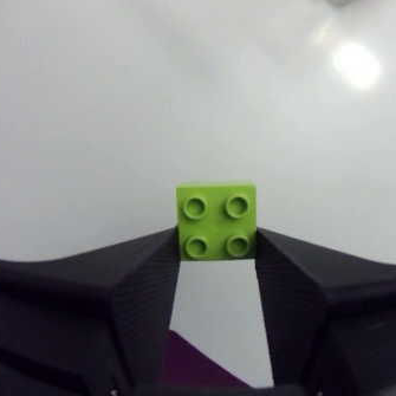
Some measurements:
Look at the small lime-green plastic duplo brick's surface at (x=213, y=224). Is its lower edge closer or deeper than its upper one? Deeper
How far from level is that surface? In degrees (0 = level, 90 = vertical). 6 deg
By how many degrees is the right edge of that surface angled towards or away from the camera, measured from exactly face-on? 0 deg
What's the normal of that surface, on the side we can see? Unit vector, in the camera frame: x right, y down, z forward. x=-0.06, y=0.12, z=-0.99
